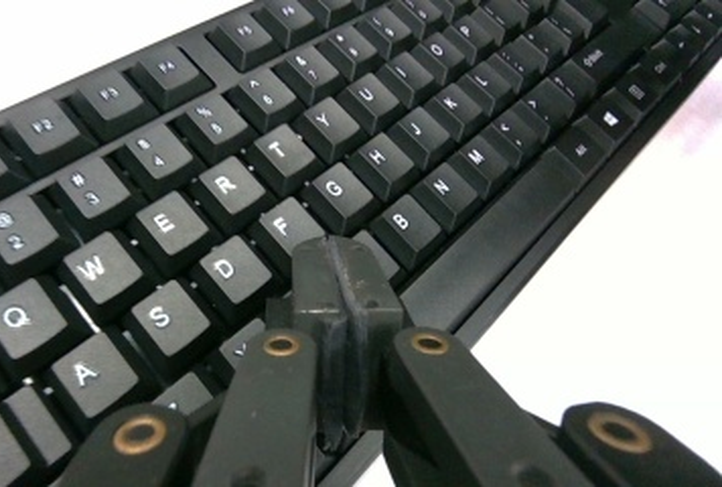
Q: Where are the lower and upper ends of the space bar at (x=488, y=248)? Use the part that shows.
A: (x=417, y=326) and (x=567, y=161)
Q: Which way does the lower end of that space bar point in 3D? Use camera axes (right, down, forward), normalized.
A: (-0.64, 0.58, -0.50)
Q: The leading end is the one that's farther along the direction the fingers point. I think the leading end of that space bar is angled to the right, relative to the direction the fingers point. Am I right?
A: Yes.
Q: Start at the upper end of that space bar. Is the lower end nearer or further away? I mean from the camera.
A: Nearer.
